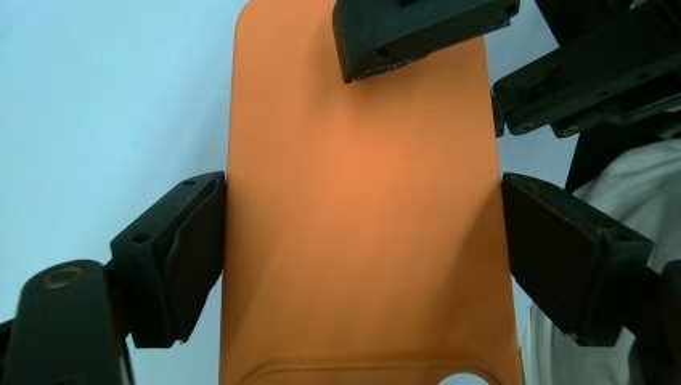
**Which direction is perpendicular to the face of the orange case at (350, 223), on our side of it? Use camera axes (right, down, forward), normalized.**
x=0.04, y=-0.18, z=-0.98

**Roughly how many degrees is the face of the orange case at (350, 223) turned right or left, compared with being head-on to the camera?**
right by 4°

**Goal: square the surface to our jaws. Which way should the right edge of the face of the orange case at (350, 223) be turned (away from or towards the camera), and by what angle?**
turn it towards the camera by 2°

